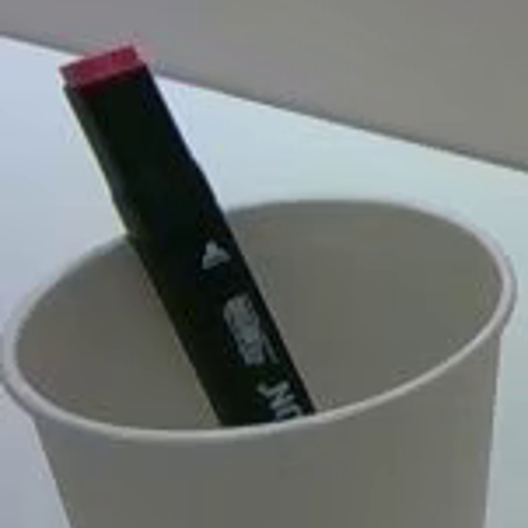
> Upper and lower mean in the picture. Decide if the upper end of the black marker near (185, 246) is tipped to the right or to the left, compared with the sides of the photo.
Left
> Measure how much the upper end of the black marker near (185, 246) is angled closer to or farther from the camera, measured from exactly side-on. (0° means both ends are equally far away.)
Closer by 4 degrees
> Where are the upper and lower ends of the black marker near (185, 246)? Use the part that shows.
(92, 56) and (274, 429)
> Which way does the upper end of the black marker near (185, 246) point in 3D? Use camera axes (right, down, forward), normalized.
(-0.41, -0.91, -0.09)
